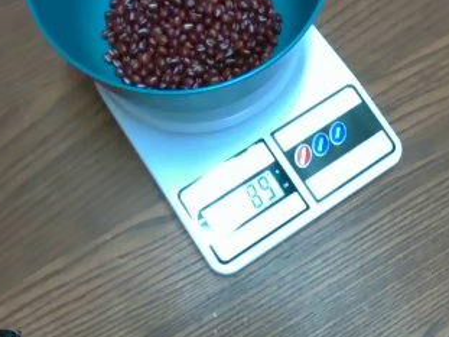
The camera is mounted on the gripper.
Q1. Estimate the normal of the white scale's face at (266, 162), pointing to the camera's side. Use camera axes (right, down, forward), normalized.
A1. (0.00, -0.21, -0.98)

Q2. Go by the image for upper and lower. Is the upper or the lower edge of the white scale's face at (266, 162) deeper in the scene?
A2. upper

